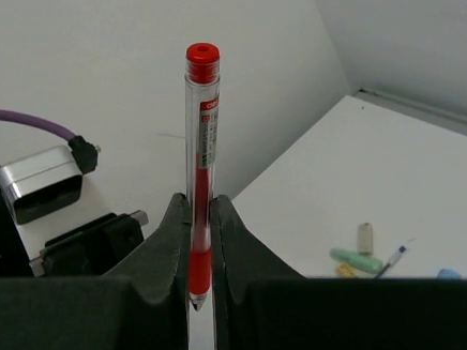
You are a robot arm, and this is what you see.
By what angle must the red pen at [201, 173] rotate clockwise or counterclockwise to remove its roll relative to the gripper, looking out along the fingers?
turn it 1° CCW
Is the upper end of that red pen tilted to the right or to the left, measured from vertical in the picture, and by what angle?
1° right
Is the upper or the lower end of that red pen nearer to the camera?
upper
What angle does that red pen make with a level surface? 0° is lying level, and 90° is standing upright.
59°
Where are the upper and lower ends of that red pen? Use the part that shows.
[203, 43] and [199, 309]
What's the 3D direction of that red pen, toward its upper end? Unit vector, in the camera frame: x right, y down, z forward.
(0.06, -0.74, -0.67)
